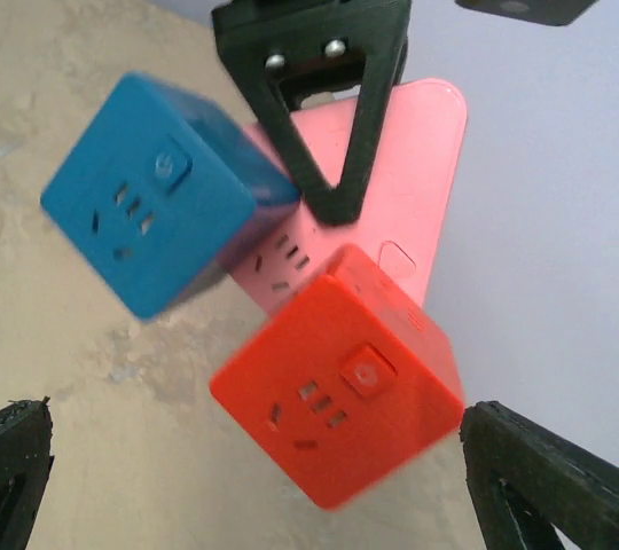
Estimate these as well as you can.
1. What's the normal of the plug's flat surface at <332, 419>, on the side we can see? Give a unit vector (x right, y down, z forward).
x=-0.19, y=0.25, z=-0.95
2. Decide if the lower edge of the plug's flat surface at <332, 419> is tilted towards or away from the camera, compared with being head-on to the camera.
Away from the camera
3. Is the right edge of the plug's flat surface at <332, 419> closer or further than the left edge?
Closer
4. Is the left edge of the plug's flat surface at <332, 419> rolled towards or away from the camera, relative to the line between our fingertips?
Away from the camera
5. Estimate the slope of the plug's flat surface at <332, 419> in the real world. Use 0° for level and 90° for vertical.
68 deg
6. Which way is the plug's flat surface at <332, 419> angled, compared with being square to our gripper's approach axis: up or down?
Up
